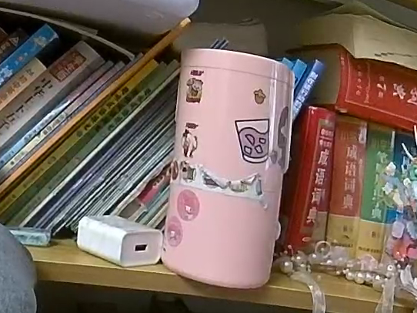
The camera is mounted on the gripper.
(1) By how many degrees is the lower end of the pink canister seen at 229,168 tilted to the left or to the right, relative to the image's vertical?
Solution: To the left by 7°.
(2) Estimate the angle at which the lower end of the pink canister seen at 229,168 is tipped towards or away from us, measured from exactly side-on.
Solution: Away from us by 1°.
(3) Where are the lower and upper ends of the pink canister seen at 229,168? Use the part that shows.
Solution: 211,286 and 239,51
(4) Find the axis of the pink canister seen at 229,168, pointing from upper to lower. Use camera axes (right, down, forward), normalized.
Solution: (-0.14, 0.99, 0.01)
